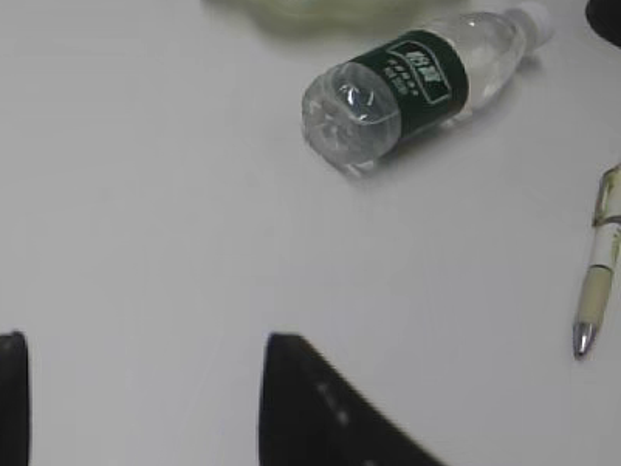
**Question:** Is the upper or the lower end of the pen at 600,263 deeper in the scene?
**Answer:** the upper end

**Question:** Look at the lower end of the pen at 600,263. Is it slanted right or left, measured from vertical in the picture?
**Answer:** left

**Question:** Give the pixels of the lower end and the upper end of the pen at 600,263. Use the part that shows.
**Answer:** 584,360 and 616,166

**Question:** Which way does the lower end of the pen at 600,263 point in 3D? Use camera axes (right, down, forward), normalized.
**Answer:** (-0.33, 0.71, -0.62)

